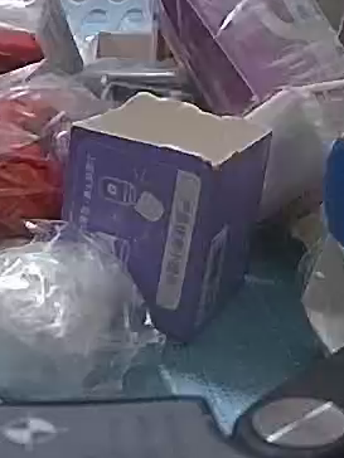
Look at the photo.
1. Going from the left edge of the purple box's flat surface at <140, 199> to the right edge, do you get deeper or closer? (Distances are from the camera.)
closer
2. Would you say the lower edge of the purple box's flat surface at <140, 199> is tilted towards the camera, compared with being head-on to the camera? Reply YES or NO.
NO
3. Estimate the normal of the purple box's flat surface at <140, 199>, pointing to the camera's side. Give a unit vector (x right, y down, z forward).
x=-0.33, y=0.35, z=-0.88
